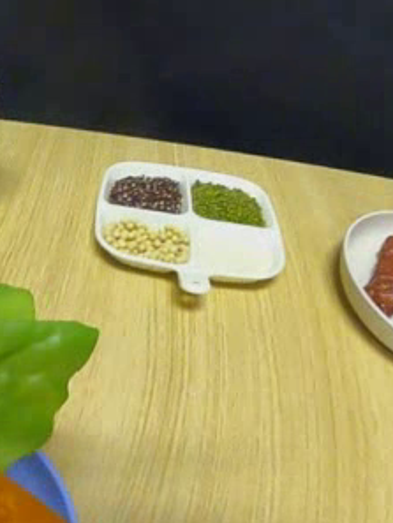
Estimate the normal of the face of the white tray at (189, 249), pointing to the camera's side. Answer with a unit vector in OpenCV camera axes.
(0.19, -0.78, -0.60)
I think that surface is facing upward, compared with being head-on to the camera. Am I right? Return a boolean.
True
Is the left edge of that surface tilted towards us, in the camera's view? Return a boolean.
True
